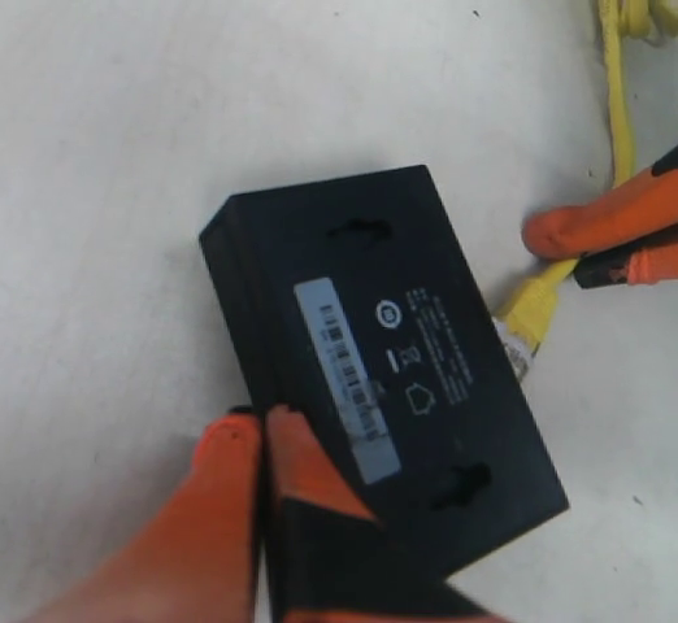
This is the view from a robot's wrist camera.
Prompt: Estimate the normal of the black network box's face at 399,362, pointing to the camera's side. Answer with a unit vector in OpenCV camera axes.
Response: [0.50, -0.26, -0.83]

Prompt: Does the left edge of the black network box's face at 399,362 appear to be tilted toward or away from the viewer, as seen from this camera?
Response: Toward the viewer.

